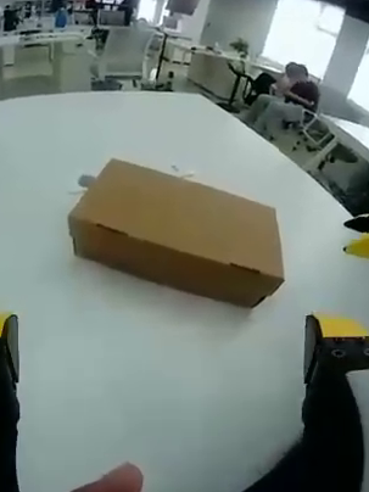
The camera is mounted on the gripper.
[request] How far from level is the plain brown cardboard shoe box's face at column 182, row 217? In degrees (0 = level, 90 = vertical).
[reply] 1°
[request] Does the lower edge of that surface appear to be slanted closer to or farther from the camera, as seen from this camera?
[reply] closer to the camera
